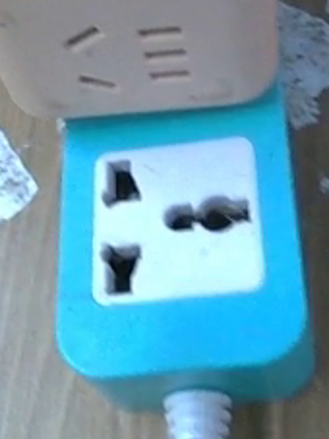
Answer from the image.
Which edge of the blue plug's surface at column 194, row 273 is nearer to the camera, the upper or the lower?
the lower edge

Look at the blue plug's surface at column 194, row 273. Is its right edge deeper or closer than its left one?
closer

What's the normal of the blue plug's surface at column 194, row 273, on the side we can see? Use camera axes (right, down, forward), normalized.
[-0.19, -0.40, -0.90]

